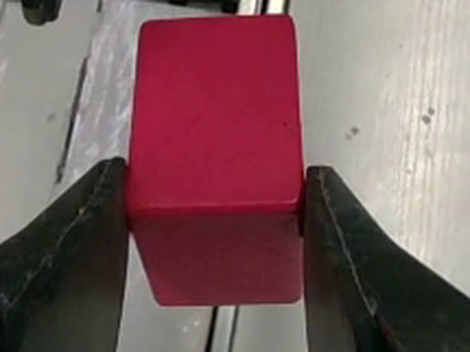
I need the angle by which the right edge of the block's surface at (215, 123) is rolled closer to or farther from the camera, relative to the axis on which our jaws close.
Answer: 2 degrees closer to the camera
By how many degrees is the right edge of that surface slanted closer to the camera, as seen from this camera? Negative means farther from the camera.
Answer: 5
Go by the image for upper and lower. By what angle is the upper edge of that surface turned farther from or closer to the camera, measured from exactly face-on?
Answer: 33 degrees farther from the camera
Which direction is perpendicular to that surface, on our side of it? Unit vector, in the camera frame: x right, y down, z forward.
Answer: (-0.05, -0.49, -0.87)
